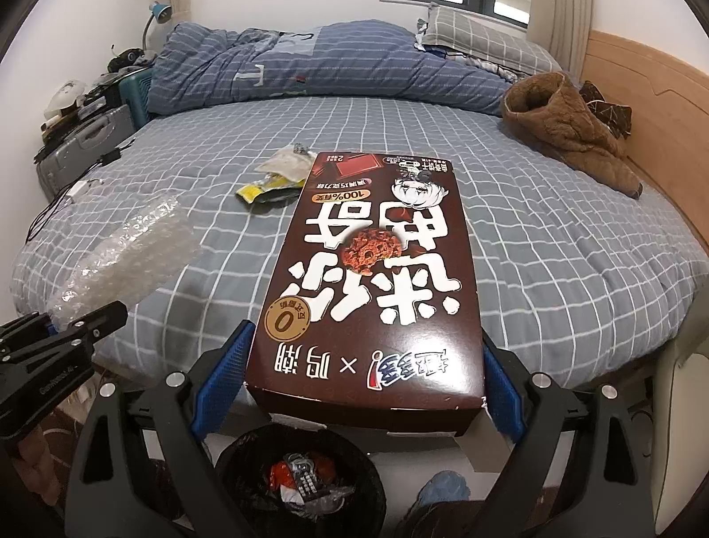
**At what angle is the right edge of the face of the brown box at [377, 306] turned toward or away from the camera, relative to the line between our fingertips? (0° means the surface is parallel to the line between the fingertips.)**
toward the camera by 5 degrees

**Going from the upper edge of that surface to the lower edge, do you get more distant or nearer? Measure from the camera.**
nearer

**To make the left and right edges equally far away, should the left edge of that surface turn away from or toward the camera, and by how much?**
turn it toward the camera by 2 degrees

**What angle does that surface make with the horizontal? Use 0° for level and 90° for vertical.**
10 degrees

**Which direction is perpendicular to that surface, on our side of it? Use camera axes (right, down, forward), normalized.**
(-0.10, -0.57, -0.81)

